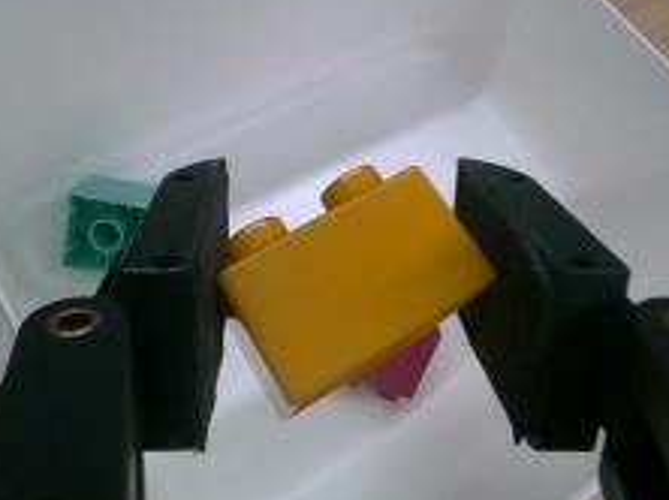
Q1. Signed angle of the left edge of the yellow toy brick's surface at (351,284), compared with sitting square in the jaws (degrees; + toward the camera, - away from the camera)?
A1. 3

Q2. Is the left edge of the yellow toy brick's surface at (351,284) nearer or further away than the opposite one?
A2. Nearer

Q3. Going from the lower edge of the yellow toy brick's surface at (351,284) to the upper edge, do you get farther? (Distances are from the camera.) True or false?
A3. True

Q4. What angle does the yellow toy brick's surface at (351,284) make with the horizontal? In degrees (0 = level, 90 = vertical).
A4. 6 deg

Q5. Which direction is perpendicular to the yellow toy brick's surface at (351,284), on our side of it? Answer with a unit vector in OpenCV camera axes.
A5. x=0.14, y=-0.29, z=-0.95

